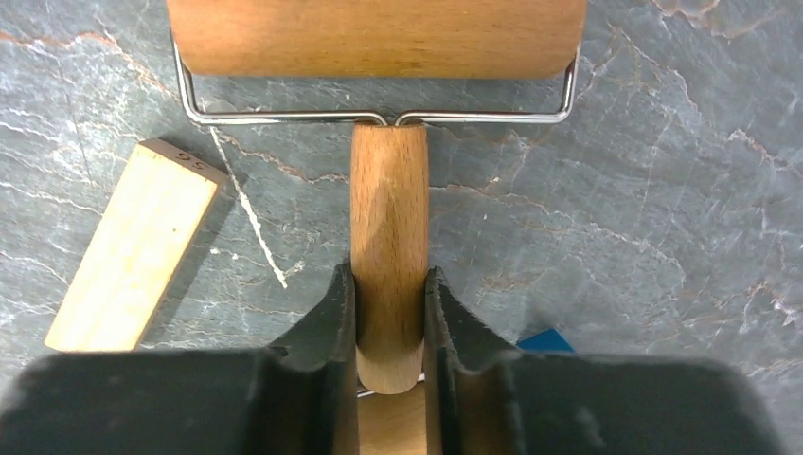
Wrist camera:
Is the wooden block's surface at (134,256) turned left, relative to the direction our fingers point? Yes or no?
no
